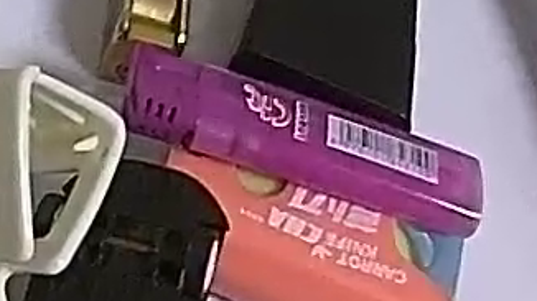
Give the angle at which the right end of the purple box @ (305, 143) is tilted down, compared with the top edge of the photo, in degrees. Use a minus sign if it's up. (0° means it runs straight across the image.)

20

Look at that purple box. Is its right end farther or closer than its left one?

Farther.

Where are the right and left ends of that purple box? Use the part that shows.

(483, 211) and (124, 80)

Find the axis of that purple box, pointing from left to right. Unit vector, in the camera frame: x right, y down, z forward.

x=0.92, y=0.31, z=0.22

